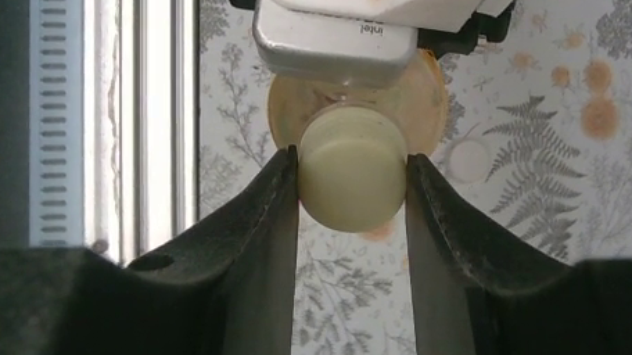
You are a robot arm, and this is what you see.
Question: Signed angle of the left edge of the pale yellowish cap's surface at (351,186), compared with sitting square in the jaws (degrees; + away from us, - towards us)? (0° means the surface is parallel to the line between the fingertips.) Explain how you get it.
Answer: Normal (right, down, forward): x=-0.05, y=0.46, z=-0.88
Line between the fingertips: x=1.00, y=0.01, z=-0.08
Result: -1

